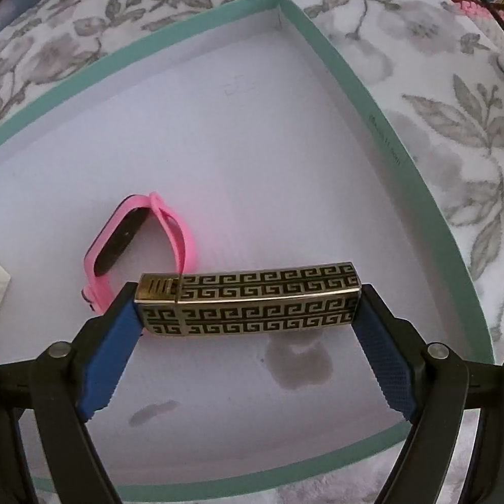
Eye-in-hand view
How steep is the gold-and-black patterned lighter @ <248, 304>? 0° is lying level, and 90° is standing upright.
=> 8 degrees
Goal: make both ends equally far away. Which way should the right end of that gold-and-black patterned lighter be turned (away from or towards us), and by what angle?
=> 0 degrees
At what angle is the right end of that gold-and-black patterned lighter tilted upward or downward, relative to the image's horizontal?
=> 4 degrees upward
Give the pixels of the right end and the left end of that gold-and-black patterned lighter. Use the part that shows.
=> <362, 292> and <135, 307>
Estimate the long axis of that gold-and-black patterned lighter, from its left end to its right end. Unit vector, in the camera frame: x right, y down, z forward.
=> [1.00, -0.07, 0.03]
